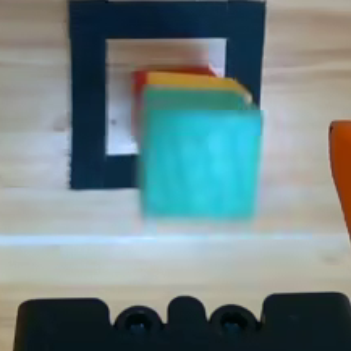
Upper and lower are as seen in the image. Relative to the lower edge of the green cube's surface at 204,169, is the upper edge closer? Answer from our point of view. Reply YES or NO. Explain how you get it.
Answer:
Normal (right, down, forward): x=0.10, y=0.32, z=-0.94
Result: YES
